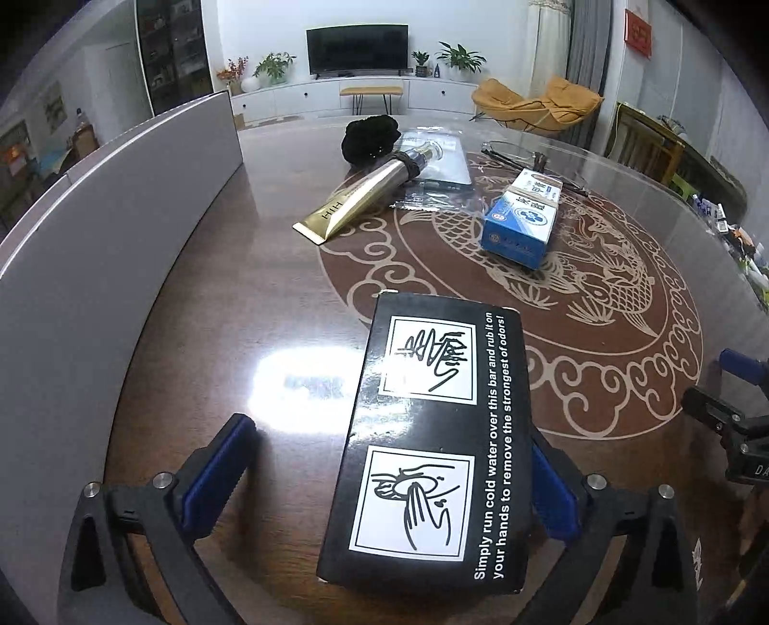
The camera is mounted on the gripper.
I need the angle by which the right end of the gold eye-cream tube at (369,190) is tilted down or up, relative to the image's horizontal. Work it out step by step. Ends: right (439,145); left (303,240)
Result: Up by 35 degrees.
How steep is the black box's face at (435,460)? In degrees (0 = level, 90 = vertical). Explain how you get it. Normal (right, down, forward): x=0.00, y=-0.62, z=-0.78
Up: x=0.01, y=-0.64, z=-0.77
Result: 1 degree.
